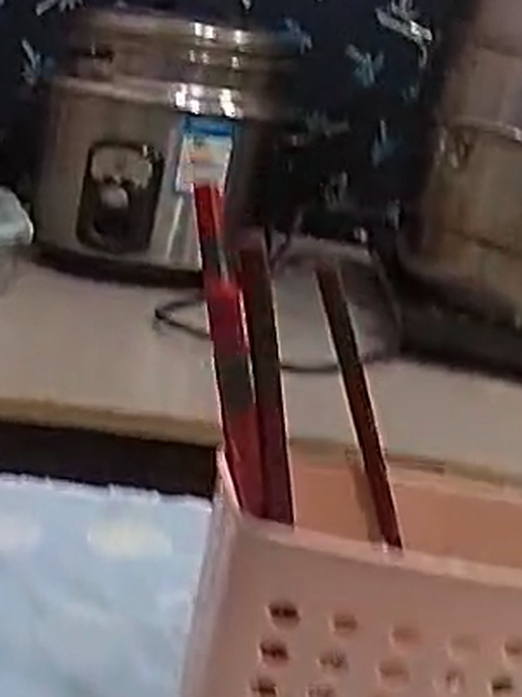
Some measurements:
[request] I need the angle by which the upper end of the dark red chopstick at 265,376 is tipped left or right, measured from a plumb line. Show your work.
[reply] Ends: upper 251,229; lower 280,524
Axis, lower to upper (right, down, forward): (-0.09, -0.93, -0.36)
Up: (0.19, -0.93, -0.32)
Result: left by 16 degrees
